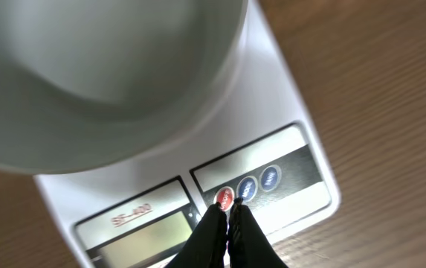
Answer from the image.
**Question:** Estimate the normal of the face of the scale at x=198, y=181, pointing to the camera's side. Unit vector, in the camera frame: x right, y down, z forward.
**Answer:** (-0.01, 0.09, -1.00)

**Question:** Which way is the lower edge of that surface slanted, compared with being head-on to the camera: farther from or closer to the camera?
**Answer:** Farther

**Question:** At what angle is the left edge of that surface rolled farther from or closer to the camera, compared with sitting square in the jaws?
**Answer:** Closer by 3°

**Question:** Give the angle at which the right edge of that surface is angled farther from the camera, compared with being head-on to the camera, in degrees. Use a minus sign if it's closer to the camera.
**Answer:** -4

